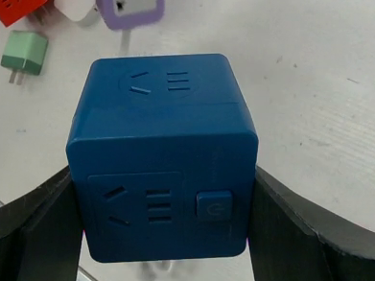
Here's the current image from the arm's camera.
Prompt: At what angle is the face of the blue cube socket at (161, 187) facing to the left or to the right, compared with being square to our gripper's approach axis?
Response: 2 deg right.

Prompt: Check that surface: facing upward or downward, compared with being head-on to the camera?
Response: Down.

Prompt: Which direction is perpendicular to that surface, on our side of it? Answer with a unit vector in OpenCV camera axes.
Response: [0.07, 0.53, -0.85]

